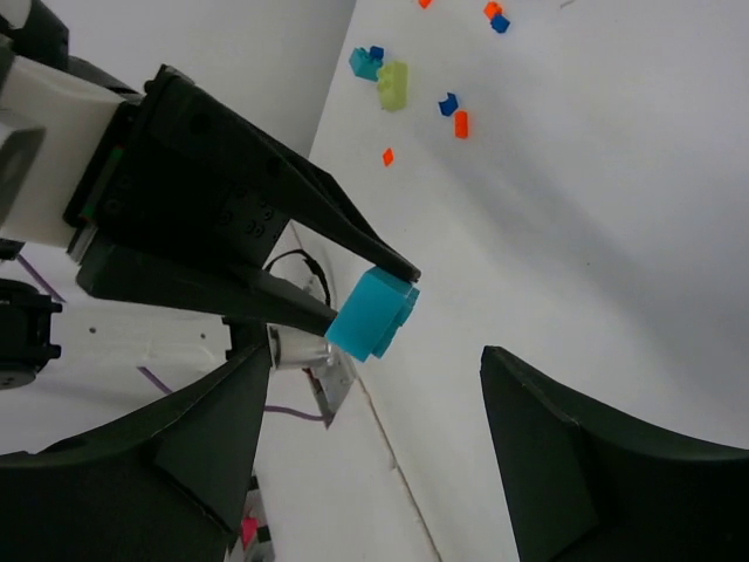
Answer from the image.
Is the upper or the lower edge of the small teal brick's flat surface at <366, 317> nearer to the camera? The upper edge
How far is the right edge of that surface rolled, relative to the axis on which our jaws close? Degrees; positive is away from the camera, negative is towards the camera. -8
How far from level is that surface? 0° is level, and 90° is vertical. 50°
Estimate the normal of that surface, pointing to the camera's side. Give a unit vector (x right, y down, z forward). [-0.15, 0.10, -0.98]
